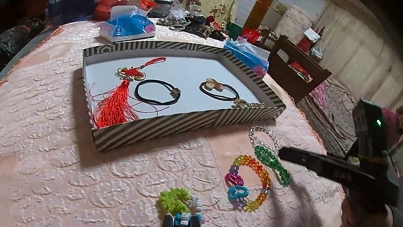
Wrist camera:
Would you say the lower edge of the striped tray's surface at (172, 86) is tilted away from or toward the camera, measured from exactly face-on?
Toward the camera
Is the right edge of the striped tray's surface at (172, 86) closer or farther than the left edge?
Farther
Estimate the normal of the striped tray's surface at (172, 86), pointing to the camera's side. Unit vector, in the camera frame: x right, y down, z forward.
(0.35, -0.71, -0.61)
